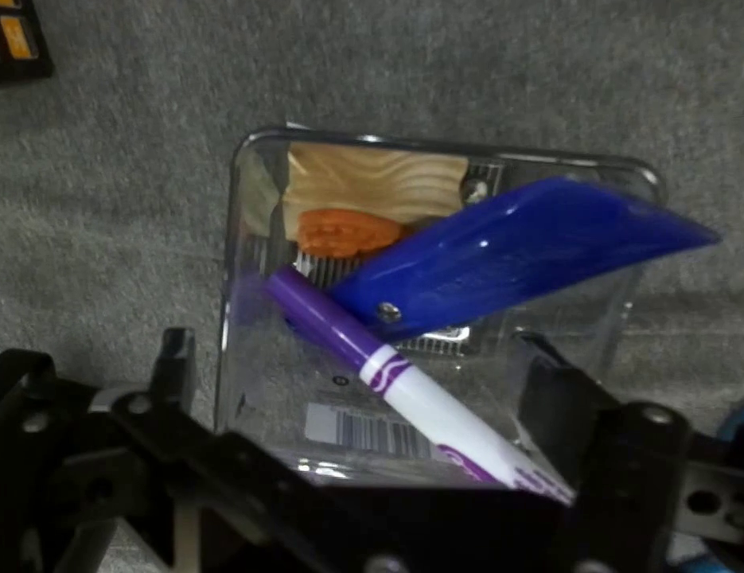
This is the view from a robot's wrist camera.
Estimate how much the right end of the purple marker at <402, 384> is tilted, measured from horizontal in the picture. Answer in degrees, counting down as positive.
40
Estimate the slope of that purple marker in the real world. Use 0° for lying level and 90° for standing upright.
26°.
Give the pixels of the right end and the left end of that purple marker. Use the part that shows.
<558, 515> and <272, 275>
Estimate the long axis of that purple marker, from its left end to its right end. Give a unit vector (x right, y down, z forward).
[0.76, 0.61, -0.22]
